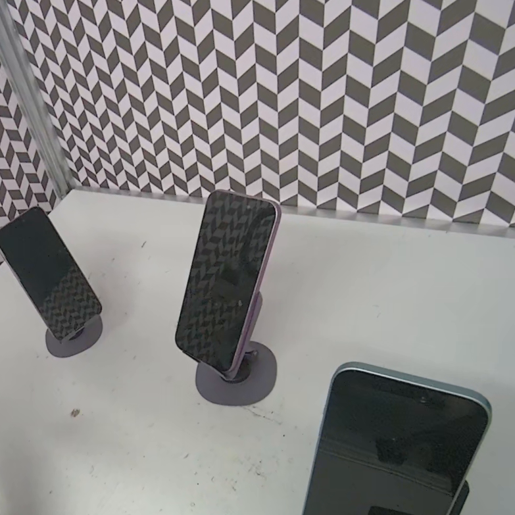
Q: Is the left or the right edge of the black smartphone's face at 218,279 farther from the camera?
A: left
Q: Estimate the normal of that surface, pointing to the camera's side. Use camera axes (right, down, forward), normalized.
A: (-0.53, 0.05, -0.84)
